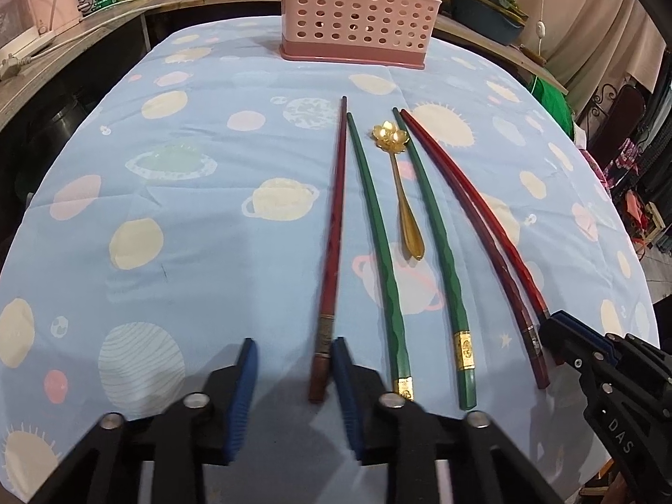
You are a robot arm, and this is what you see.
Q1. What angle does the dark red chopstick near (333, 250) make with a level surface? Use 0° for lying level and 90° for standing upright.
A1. 0 degrees.

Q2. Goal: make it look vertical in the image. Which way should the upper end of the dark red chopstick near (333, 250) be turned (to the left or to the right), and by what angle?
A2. Turn it 5 degrees to the left.

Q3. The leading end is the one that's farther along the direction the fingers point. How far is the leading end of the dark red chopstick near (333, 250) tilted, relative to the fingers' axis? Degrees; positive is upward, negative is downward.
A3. 47

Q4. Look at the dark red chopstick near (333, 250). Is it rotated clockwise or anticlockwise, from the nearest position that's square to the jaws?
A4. Clockwise.

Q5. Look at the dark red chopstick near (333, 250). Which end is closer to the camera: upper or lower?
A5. The lower end.

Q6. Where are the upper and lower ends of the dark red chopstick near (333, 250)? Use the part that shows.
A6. (343, 96) and (315, 404)

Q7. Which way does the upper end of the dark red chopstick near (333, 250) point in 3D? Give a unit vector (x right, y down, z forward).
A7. (0.08, -0.85, 0.52)

